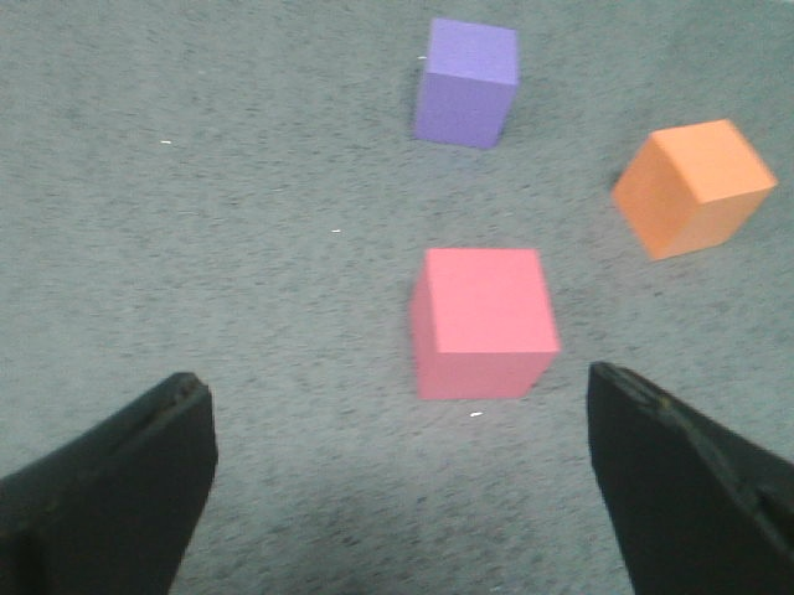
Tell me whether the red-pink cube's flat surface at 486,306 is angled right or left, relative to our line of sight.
Right.
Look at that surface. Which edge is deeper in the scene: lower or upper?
Upper.
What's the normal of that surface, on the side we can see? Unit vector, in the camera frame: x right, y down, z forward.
(0.12, -0.50, -0.86)
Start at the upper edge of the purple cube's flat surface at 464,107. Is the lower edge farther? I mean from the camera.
Yes.
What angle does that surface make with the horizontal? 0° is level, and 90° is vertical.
90 deg.
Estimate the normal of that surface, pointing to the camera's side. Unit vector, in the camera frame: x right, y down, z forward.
(-0.06, 0.85, -0.52)
